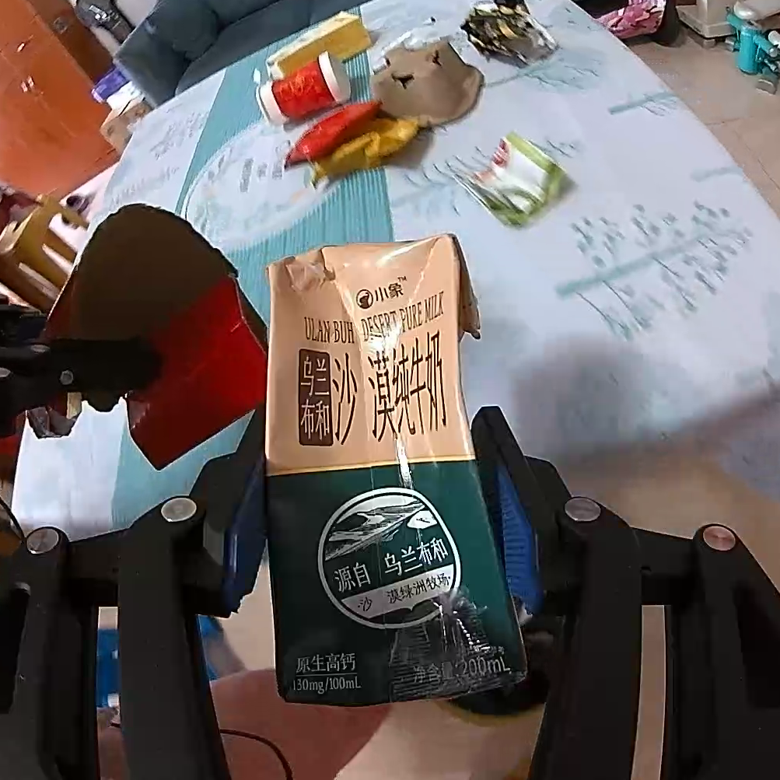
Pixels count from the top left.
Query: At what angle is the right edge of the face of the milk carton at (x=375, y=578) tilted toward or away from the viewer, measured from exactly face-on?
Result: 6° toward the viewer
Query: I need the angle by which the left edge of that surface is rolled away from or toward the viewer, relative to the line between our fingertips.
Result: 6° away from the viewer
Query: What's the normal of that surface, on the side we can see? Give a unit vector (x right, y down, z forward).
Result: (-0.08, -0.37, -0.93)
